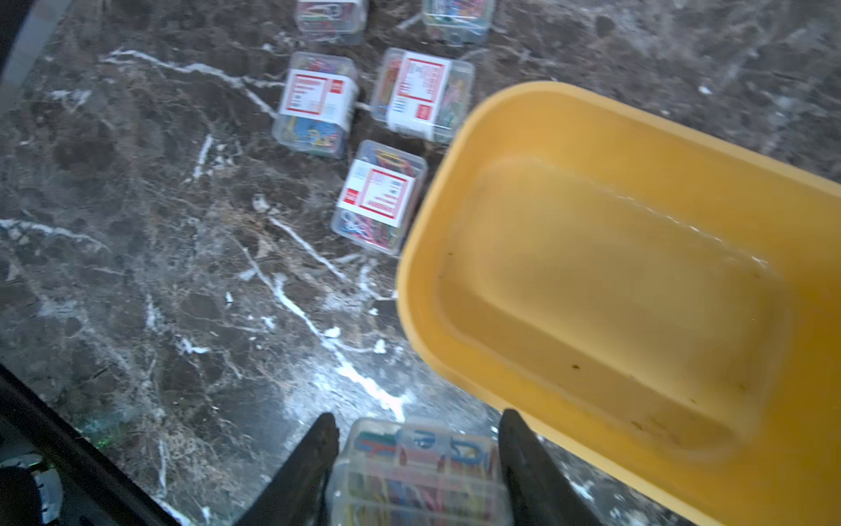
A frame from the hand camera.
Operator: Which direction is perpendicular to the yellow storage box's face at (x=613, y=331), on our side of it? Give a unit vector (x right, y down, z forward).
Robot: (-0.11, -0.11, -0.99)
